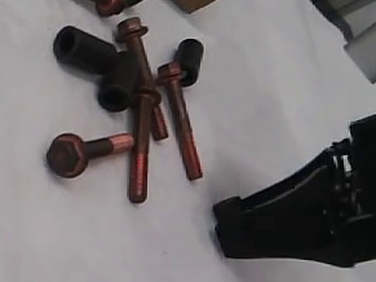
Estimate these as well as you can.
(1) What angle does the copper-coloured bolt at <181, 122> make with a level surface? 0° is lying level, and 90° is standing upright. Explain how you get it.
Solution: Ends: upper <166, 63>; lower <196, 179>
Axis, lower to upper (right, down, forward): x=-0.25, y=-0.95, z=0.18
Up: x=0.83, y=-0.37, z=-0.42
Result: 4°
